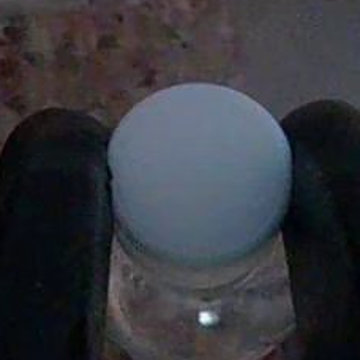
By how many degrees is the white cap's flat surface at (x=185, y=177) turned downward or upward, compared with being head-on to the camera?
40° down
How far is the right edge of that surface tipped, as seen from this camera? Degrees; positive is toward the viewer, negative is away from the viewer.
-6
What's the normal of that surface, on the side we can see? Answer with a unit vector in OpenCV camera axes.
x=0.08, y=0.65, z=-0.76
